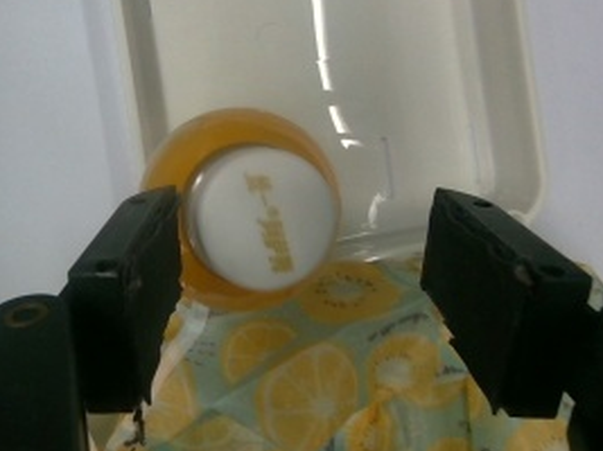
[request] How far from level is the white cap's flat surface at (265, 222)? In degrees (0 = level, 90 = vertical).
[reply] 5 deg
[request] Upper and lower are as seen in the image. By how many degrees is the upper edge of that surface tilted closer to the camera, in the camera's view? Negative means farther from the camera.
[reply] 7
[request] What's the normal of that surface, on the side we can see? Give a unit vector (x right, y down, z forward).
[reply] x=0.19, y=0.13, z=-0.97
